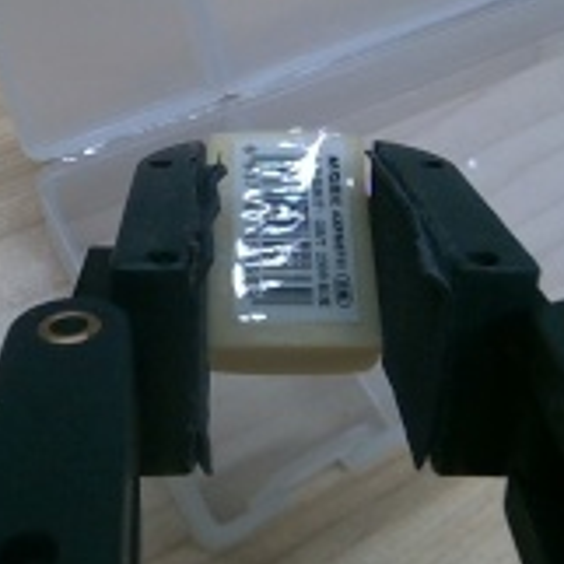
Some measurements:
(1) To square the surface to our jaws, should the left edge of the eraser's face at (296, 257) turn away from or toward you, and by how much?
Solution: Turn it 1° away from me.
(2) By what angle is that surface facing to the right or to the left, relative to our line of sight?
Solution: 7° right.
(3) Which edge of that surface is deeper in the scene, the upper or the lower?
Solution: Upper.
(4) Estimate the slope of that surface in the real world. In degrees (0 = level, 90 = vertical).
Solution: 5°.
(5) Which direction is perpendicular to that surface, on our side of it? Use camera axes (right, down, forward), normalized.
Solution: x=0.10, y=-0.45, z=-0.89
